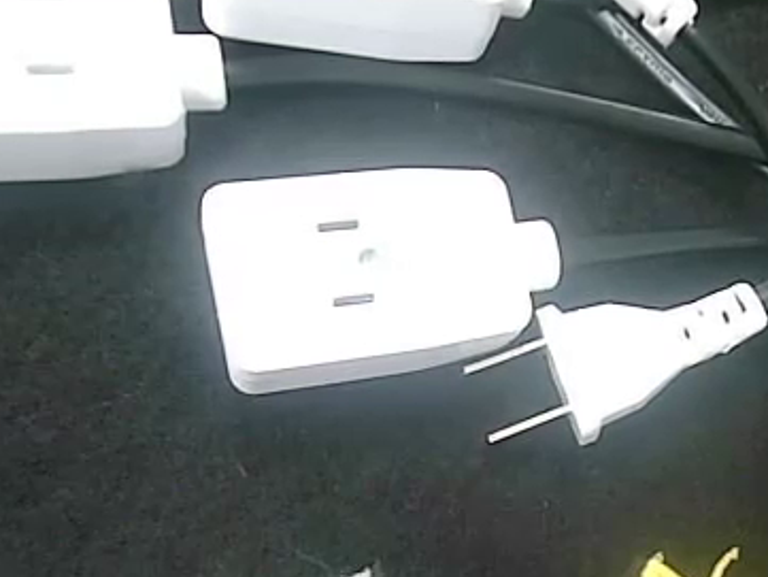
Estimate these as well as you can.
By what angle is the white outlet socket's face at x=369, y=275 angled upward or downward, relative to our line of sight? 18 degrees up
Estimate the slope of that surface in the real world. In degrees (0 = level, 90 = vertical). 2 degrees
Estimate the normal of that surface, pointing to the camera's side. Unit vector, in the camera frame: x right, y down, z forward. [0.14, -0.30, -0.94]
